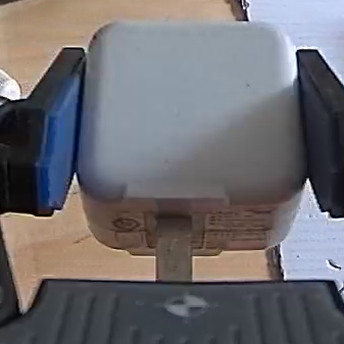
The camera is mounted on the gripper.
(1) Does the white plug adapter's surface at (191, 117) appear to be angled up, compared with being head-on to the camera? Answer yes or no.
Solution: Yes.
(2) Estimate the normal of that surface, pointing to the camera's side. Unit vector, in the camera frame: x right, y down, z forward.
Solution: x=-0.01, y=-0.47, z=-0.88
